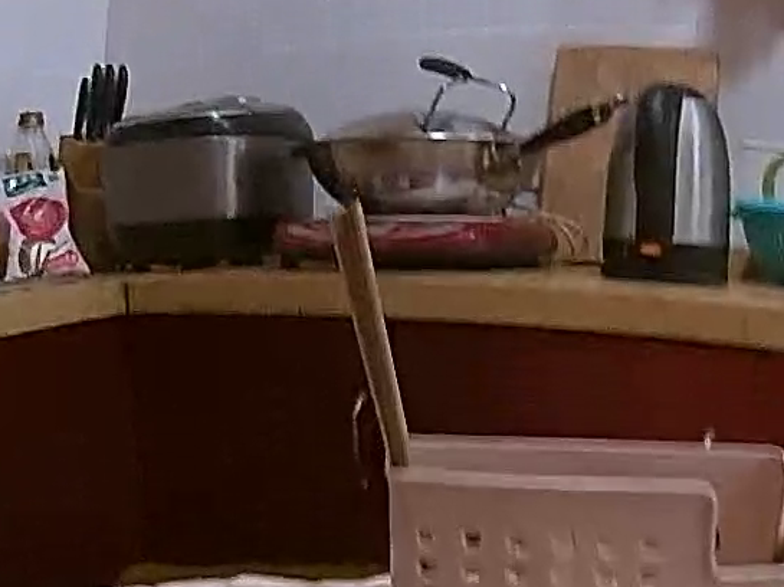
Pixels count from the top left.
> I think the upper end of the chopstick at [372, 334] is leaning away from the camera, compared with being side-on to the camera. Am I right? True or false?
False
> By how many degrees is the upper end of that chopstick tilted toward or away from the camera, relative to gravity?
5 degrees toward the camera
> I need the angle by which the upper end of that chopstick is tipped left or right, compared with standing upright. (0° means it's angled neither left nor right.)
13 degrees left
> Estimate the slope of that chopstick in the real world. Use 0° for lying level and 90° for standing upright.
76 degrees
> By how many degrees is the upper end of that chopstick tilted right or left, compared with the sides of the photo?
13 degrees left
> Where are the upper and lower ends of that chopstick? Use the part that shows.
[342, 202] and [403, 466]
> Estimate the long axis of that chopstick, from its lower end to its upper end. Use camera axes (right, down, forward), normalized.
(-0.21, -0.96, -0.17)
